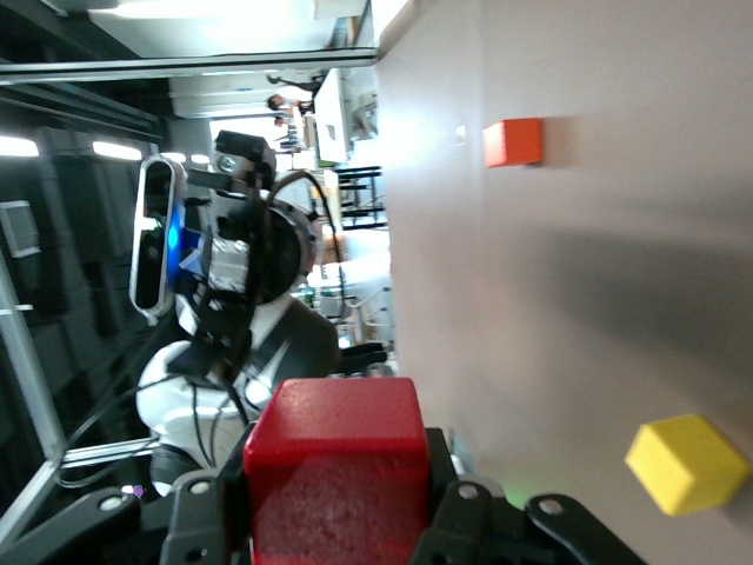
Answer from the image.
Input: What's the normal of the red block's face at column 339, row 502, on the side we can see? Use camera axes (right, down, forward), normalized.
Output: (0.00, 0.13, -0.99)
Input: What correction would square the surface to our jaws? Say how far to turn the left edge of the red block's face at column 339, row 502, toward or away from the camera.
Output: 0°.
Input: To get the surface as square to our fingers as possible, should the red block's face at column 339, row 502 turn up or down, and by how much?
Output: Turn it up by 1°.
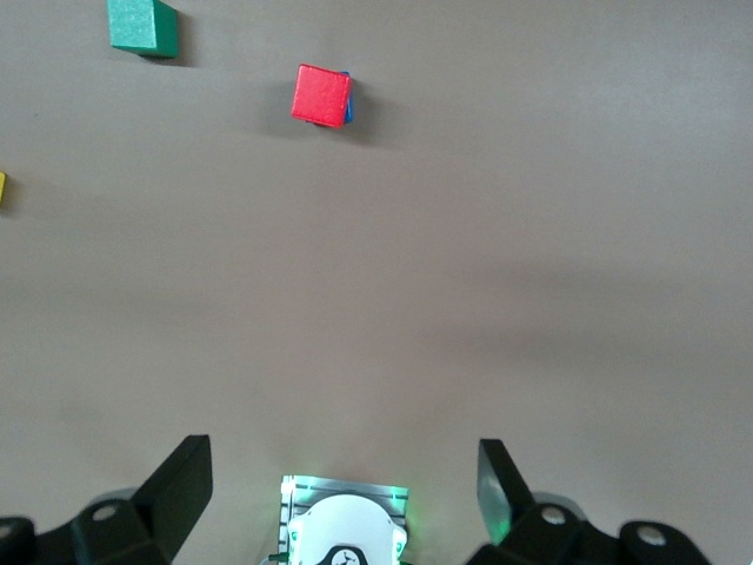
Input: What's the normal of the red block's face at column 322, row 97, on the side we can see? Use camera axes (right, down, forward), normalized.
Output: (-0.03, 0.37, -0.93)
